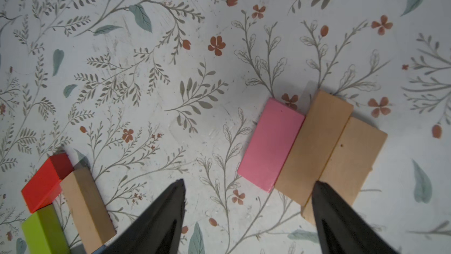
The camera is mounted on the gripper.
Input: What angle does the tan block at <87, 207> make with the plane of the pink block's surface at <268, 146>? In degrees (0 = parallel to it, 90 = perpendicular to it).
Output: 1 deg
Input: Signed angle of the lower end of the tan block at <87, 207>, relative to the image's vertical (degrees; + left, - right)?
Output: -22
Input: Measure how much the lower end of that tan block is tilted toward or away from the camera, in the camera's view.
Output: 7 deg toward
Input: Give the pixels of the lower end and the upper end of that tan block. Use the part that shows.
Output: <102, 245> and <72, 171>
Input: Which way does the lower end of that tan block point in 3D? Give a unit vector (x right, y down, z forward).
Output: (0.53, 0.84, -0.09)
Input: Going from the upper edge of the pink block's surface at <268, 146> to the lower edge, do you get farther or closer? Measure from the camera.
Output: farther
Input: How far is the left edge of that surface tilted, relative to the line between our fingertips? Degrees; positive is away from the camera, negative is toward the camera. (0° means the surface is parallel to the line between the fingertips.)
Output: 14
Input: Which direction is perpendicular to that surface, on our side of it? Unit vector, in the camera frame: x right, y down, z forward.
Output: (-0.38, 0.17, -0.91)
